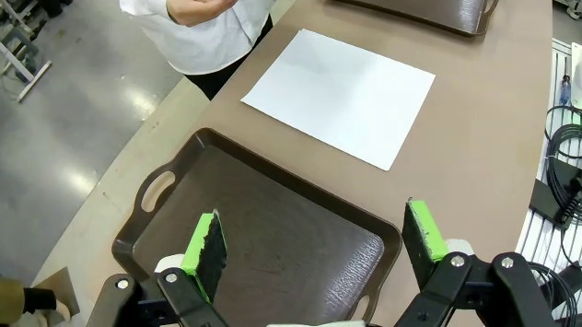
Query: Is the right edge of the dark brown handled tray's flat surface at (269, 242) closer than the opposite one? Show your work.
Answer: Normal (right, down, forward): x=-0.18, y=-0.42, z=-0.89
Result: yes
